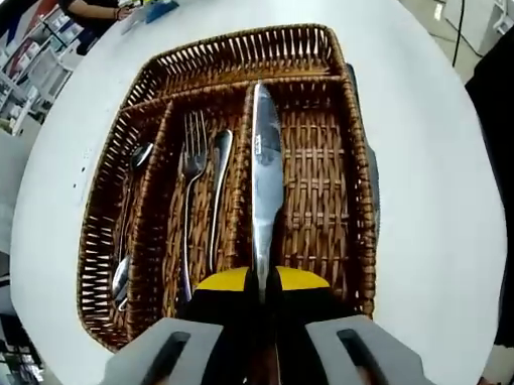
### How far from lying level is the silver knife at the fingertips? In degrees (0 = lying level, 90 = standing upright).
5°

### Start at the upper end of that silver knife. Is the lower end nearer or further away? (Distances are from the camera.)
Nearer

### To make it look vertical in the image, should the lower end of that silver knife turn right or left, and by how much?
Turn it right by 2°

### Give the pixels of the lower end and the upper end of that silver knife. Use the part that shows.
<260, 302> and <268, 82>

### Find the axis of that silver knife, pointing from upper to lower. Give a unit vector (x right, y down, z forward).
(-0.04, 0.97, -0.22)

